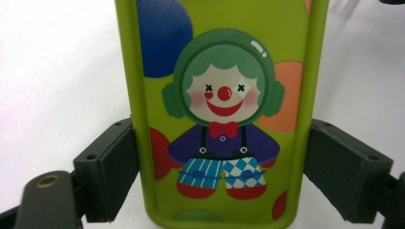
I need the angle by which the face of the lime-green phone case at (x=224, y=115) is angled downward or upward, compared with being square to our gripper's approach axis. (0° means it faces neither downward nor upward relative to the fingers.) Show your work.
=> Normal (right, down, forward): [-0.01, 0.27, -0.96]
Fingers: [0.00, -0.32, 0.95]
Result: Upward by 3 degrees.
